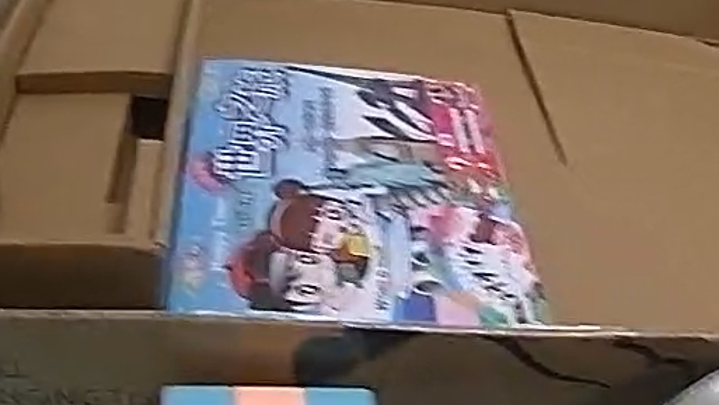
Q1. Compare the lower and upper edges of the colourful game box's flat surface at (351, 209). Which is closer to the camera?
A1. Lower.

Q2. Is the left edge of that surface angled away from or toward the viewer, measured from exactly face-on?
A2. Toward.

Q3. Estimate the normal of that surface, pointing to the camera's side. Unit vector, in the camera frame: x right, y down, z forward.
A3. (0.15, -0.78, -0.61)

